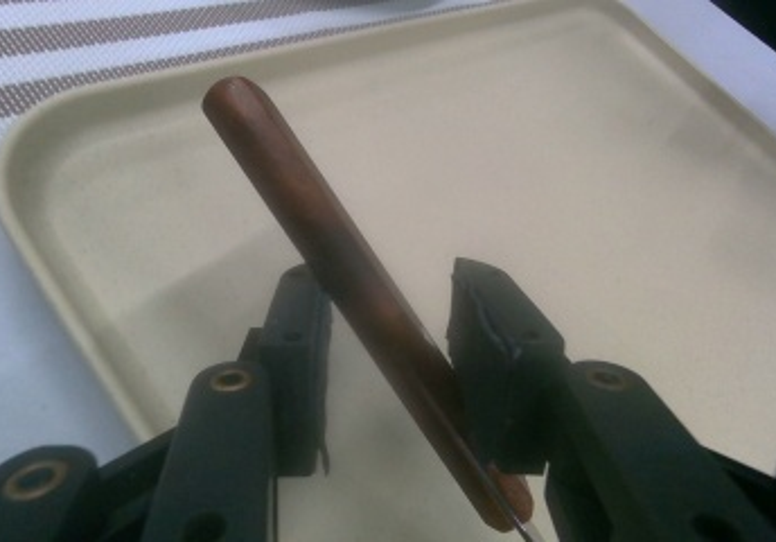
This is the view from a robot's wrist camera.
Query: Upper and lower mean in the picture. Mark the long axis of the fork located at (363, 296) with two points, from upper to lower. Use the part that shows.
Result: (224, 78) and (513, 531)
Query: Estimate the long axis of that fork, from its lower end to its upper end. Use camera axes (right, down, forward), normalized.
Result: x=-0.52, y=-0.83, z=-0.21
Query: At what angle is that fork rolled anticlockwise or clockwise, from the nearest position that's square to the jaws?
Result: 33° anticlockwise
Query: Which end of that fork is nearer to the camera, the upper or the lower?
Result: upper
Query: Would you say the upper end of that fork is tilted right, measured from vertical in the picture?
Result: no
